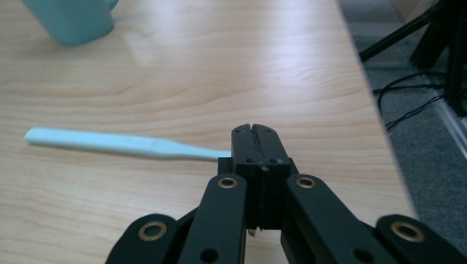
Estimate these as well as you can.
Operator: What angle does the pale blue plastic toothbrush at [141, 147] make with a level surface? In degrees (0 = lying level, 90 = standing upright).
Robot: 1 degree
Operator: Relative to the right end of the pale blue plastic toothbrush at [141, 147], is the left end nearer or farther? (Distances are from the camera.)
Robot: farther
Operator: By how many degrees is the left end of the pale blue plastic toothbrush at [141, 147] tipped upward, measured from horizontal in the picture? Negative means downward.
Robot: 6
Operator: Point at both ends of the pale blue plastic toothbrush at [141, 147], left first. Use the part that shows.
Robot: [25, 134] and [230, 157]
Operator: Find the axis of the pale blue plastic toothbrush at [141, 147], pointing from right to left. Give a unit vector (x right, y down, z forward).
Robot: (-0.98, -0.09, 0.15)
